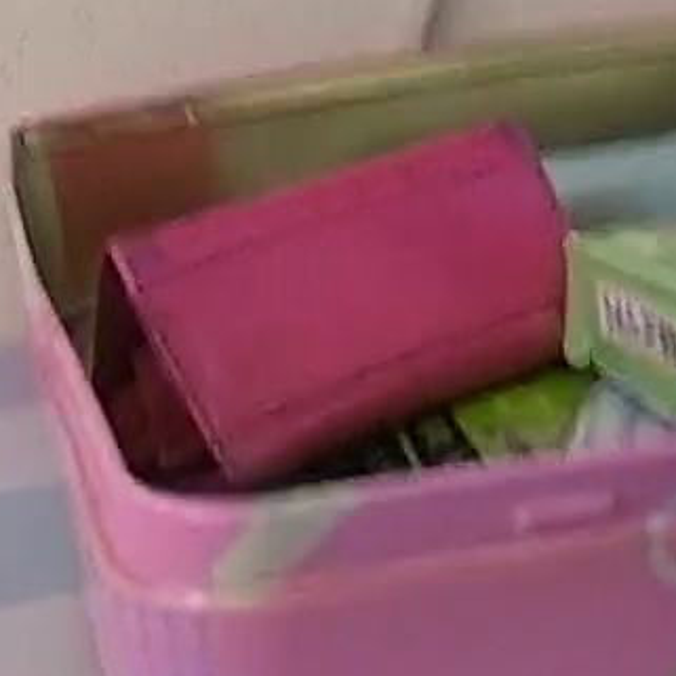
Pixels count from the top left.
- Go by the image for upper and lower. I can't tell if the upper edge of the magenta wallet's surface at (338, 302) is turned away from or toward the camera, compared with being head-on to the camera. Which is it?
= Away from the camera.
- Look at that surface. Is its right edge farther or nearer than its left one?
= Farther.
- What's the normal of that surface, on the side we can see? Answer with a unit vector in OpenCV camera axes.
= (0.30, -0.39, -0.87)
